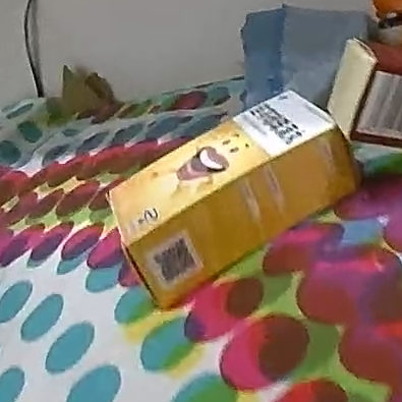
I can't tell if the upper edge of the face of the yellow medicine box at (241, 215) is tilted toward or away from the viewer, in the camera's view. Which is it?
toward the viewer
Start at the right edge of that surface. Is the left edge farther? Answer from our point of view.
no
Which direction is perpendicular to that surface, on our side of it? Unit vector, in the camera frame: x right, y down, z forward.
[0.24, 0.34, -0.91]
